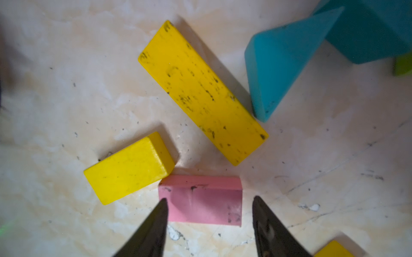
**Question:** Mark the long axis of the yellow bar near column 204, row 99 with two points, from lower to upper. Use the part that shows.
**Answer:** column 251, row 153 and column 151, row 37

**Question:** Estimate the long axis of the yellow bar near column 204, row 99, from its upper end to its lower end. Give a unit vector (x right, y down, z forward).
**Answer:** [0.68, 0.73, 0.08]

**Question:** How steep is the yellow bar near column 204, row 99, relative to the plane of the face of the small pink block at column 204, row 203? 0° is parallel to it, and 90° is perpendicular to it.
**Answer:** 0 deg

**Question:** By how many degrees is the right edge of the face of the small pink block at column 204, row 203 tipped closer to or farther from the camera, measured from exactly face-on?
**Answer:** 6 deg closer

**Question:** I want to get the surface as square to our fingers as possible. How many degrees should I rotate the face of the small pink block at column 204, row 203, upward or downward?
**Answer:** turn it 16 deg down

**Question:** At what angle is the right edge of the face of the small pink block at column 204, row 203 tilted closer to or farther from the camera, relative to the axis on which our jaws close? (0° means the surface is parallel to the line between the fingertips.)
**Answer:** 4 deg closer

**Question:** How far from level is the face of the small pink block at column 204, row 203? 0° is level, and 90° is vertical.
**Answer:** 0 deg

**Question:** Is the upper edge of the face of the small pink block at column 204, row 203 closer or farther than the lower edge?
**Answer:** closer

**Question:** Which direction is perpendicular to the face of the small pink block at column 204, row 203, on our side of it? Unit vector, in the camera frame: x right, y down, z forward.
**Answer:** [-0.08, 0.20, -0.98]

